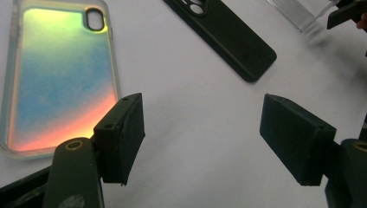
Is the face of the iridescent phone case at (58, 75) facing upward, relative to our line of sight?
Yes
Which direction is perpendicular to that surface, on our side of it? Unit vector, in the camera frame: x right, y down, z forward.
[0.34, -0.43, -0.84]
